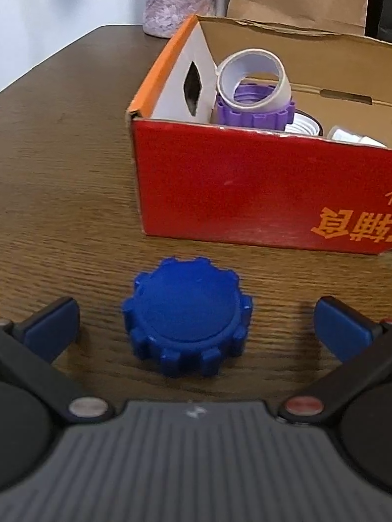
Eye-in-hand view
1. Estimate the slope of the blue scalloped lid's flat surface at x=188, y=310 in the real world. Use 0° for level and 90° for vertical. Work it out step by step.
Normal (right, down, forward): [0.00, -0.65, -0.76]
Up: [0.02, -0.65, -0.76]
Result: 1 deg.
